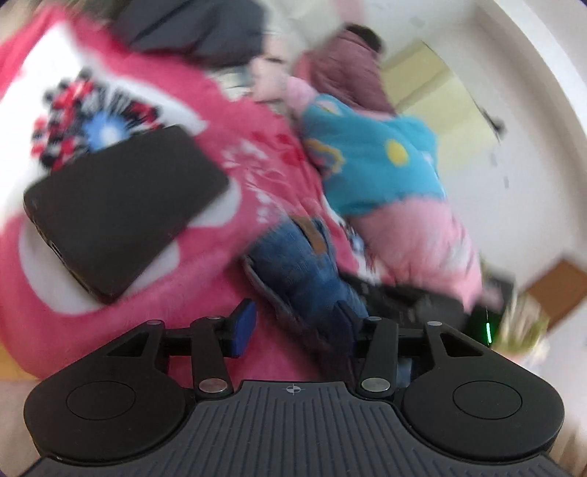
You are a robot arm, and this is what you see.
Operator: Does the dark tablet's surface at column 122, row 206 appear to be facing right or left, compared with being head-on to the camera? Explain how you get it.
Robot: Normal (right, down, forward): x=0.75, y=-0.50, z=-0.43
Result: right
